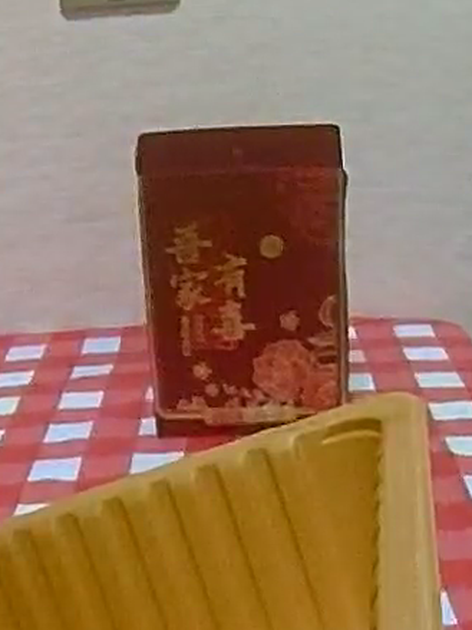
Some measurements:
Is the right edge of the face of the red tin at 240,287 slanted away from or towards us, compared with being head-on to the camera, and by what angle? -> towards us by 6°
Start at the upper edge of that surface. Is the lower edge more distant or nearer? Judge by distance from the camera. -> more distant
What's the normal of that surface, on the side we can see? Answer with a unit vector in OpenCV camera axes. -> x=-0.10, y=0.26, z=-0.96
